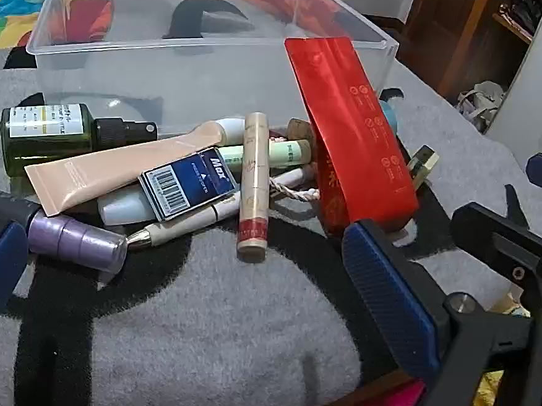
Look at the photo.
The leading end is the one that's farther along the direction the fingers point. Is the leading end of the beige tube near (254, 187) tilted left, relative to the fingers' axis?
no

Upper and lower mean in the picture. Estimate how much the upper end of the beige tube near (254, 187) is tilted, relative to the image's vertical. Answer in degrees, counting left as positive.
-3

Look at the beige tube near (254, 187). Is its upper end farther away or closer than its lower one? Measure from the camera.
farther away

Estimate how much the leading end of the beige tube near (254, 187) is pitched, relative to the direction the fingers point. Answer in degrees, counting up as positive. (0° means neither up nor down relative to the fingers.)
37

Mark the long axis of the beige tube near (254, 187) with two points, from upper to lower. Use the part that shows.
(256, 112) and (250, 261)

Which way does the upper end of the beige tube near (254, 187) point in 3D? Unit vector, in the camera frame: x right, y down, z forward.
x=0.01, y=-0.91, z=0.42

